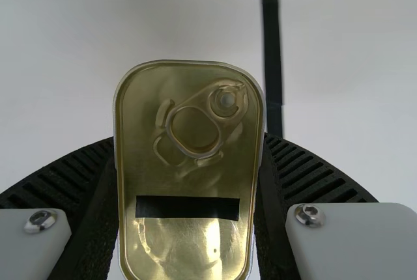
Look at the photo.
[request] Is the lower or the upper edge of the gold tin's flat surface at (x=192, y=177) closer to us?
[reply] Upper
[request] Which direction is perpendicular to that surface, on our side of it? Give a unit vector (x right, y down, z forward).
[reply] (0.04, 0.19, -0.98)
